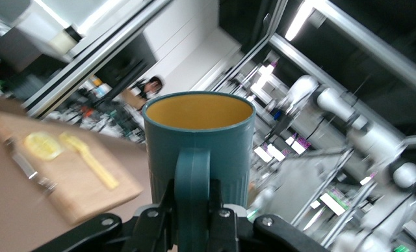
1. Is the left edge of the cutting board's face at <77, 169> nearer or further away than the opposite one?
Nearer
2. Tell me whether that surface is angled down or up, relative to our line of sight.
Up
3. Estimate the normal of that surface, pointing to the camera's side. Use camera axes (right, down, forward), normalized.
x=0.70, y=-0.71, z=0.06
